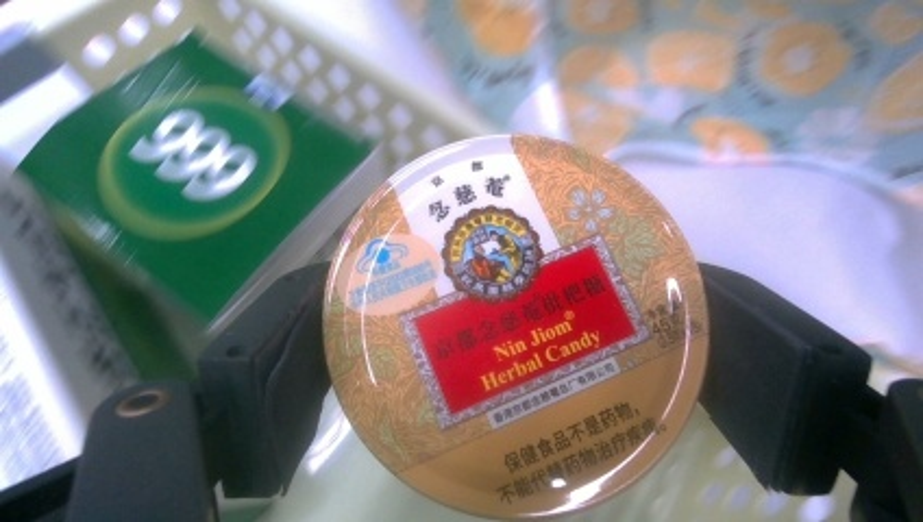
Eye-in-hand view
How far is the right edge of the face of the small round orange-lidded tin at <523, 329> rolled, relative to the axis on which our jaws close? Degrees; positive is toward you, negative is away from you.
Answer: 0
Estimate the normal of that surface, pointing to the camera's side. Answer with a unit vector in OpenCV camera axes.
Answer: [-0.01, -0.16, -0.99]
